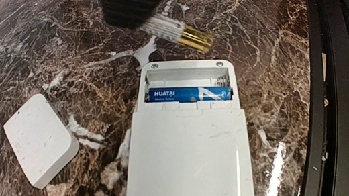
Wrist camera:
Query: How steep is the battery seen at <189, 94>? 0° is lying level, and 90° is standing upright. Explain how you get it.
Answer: Ends: right <230, 94>; left <147, 95>
Axis, left to right (right, down, forward): x=0.99, y=-0.02, z=-0.11
Up: x=-0.09, y=-0.54, z=-0.84
Result: 1°
